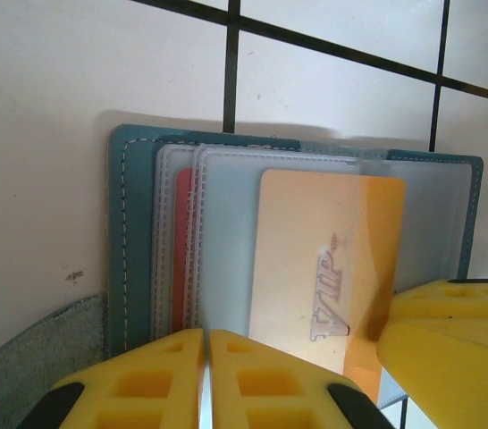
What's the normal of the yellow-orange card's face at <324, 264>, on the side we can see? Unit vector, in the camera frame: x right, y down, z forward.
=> [0.47, 0.12, -0.87]
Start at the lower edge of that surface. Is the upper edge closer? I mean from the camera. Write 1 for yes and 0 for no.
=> 1
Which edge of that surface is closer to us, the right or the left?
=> left
